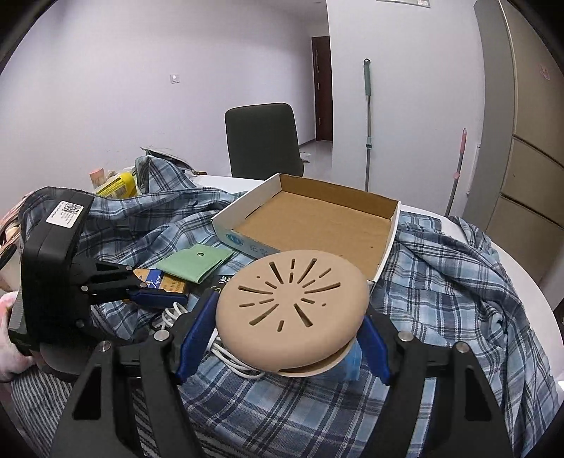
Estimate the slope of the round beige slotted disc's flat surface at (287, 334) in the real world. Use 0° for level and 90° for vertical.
12 degrees
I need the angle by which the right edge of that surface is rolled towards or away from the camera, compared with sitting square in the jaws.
Towards by 13 degrees
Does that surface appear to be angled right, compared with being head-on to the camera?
No
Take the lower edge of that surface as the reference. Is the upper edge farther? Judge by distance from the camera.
Yes
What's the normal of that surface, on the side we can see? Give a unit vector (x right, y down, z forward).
x=-0.21, y=-0.87, z=-0.44
